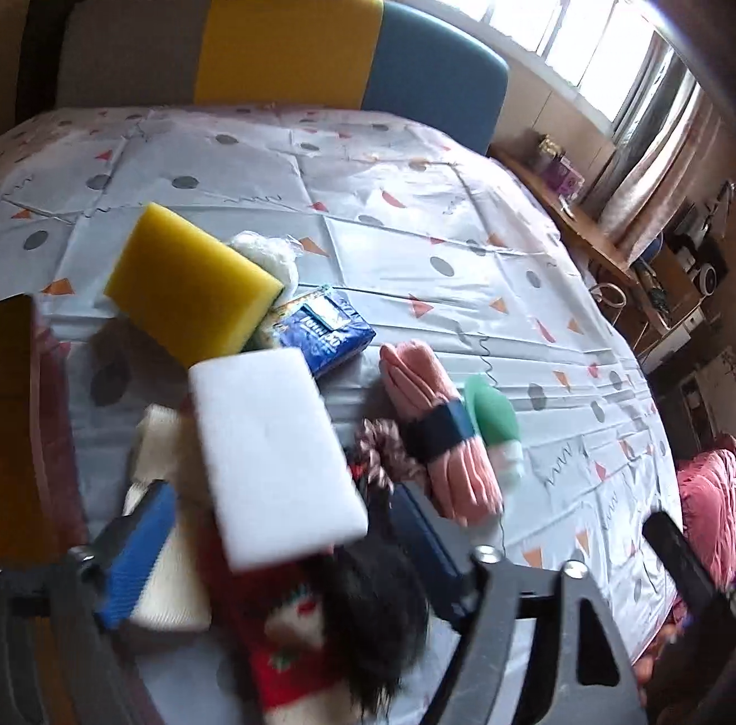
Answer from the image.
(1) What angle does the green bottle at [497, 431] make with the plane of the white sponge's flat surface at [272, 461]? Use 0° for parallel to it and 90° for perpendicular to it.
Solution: 4 degrees.
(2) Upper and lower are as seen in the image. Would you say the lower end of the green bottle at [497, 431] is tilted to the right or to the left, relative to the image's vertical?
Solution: Right.
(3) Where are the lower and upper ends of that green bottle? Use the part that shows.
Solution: [516, 488] and [474, 374]
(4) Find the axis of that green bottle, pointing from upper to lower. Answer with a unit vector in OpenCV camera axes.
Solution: (0.31, 0.85, -0.42)
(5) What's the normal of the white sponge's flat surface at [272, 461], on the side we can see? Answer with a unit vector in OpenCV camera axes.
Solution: (0.31, -0.58, -0.75)
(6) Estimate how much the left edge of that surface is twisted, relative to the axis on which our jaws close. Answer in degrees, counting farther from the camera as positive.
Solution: -6
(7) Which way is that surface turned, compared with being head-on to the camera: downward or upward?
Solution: Up.
